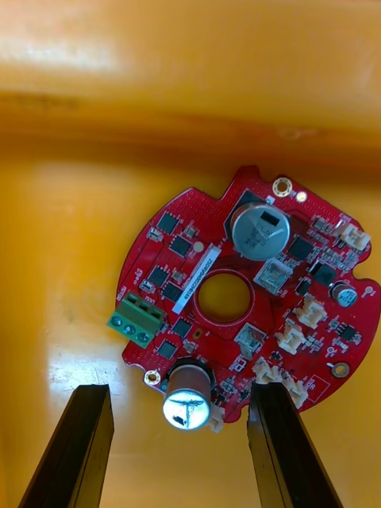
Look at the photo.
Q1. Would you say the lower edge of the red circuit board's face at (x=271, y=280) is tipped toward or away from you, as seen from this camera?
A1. Away from me.

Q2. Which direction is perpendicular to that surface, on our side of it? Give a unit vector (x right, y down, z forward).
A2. (-0.06, 0.24, -0.97)

